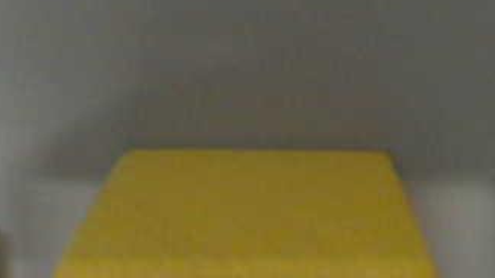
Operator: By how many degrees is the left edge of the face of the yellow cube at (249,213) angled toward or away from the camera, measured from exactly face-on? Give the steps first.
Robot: Normal (right, down, forward): x=0.01, y=-0.95, z=-0.30
Result: 2° toward
